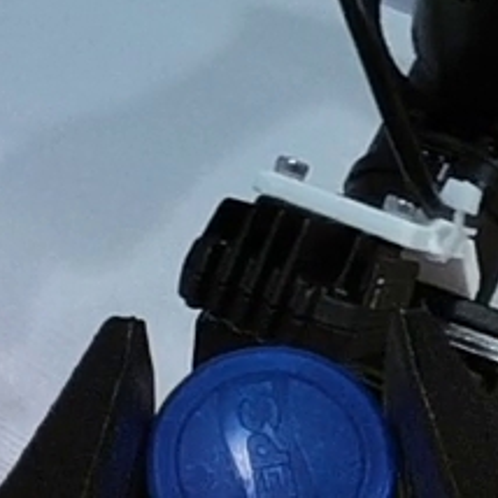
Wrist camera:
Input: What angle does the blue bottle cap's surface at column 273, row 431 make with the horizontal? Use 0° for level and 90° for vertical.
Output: 12°
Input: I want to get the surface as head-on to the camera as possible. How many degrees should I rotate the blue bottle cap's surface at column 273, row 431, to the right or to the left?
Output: turn it to the left by 4°
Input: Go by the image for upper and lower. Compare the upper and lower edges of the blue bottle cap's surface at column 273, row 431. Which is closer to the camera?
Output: the lower edge
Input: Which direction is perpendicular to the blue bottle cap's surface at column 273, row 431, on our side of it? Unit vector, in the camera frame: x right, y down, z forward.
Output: x=0.04, y=-0.39, z=-0.92
